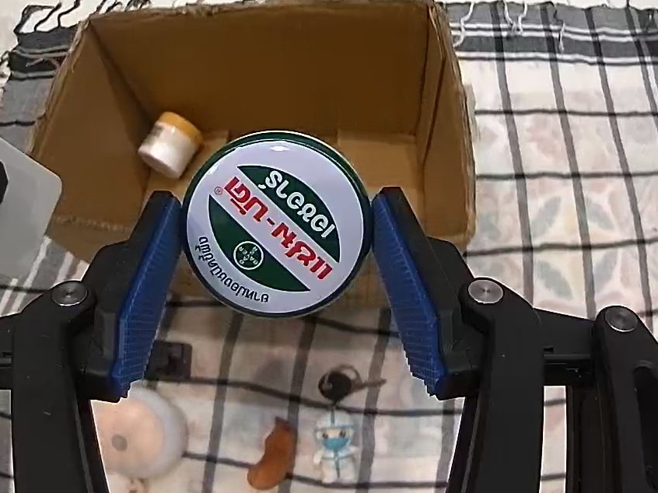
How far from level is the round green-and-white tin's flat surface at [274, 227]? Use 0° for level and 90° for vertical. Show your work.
Normal (right, down, forward): (0.03, 0.30, -0.95)
Up: (-0.07, -0.29, -0.95)
Result: 35 degrees
